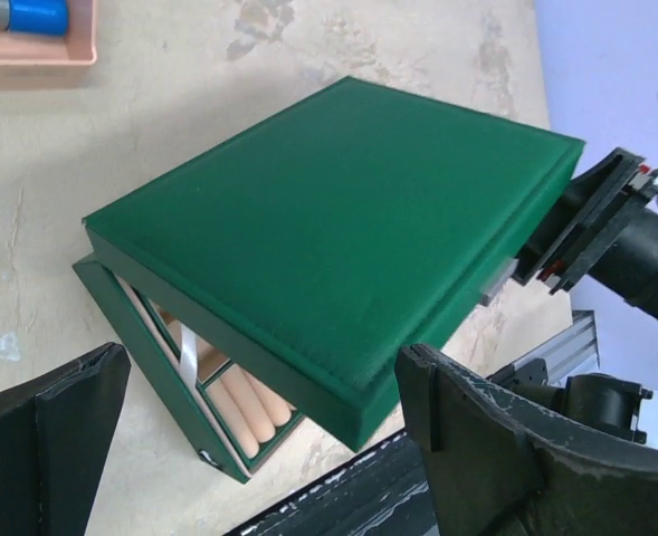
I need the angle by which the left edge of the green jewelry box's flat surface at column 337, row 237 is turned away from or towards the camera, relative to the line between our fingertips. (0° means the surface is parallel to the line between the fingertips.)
3 degrees away from the camera

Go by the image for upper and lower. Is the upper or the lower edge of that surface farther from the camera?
the upper edge

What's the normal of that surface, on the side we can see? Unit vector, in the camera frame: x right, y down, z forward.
[0.01, -0.72, -0.70]

